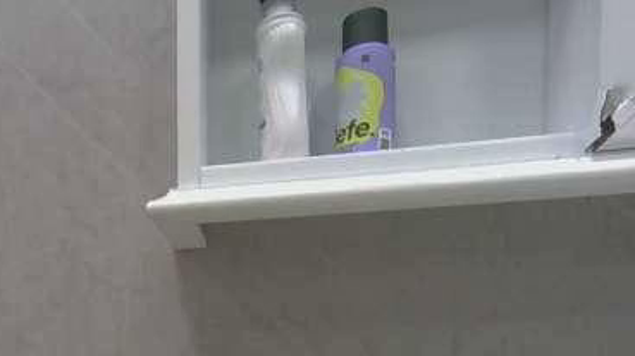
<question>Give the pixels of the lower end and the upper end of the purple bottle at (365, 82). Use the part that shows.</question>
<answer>(364, 151) and (367, 8)</answer>
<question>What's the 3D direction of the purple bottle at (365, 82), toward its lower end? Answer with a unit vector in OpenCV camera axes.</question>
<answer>x=0.03, y=0.94, z=-0.33</answer>
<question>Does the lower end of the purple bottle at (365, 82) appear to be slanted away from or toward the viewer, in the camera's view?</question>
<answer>toward the viewer</answer>
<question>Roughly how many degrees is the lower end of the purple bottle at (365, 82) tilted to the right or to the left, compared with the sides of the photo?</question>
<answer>1° to the left</answer>
